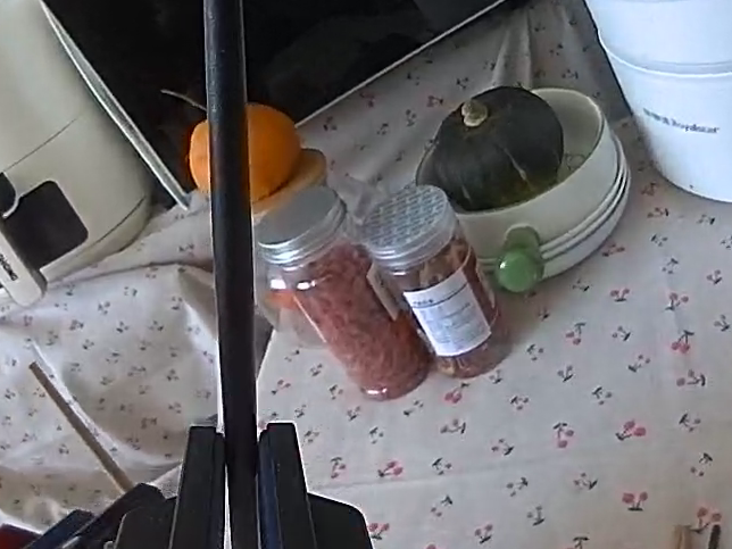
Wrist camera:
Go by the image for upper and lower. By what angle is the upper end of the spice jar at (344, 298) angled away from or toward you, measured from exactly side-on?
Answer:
Toward me by 31 degrees.
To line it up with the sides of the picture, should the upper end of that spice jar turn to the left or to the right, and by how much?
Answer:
Turn it to the right by 35 degrees.
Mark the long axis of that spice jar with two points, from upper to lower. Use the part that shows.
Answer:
(278, 206) and (408, 392)
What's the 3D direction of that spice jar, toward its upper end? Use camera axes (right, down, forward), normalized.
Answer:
x=-0.49, y=-0.72, z=-0.49
